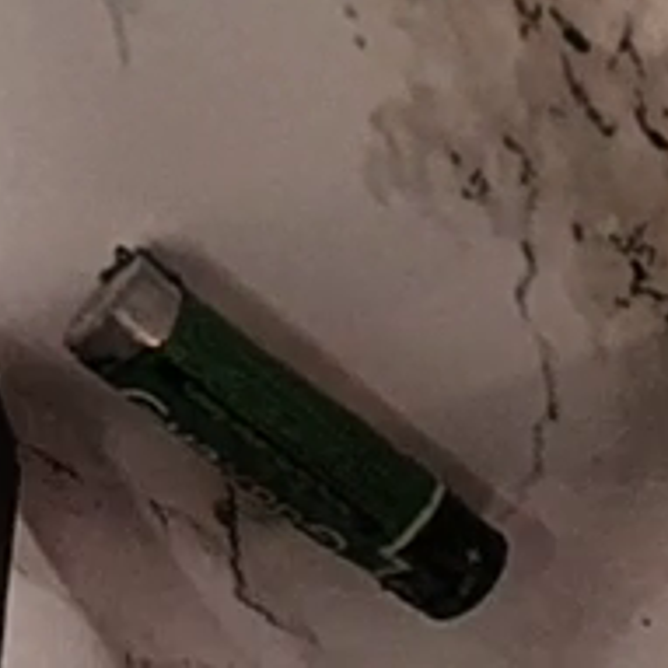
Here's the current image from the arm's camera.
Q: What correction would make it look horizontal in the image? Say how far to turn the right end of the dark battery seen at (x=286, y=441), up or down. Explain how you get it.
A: Ends: right (x=492, y=591); left (x=89, y=280)
Result: turn it 38 degrees up
